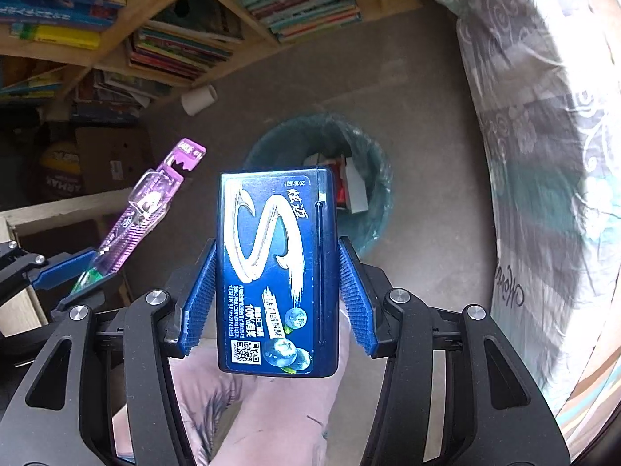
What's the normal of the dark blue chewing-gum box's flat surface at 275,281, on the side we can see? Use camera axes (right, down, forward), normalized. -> x=0.02, y=-0.11, z=-0.99
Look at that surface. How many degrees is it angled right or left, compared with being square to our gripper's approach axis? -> Left by 7°.
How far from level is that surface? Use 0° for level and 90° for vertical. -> 26°.
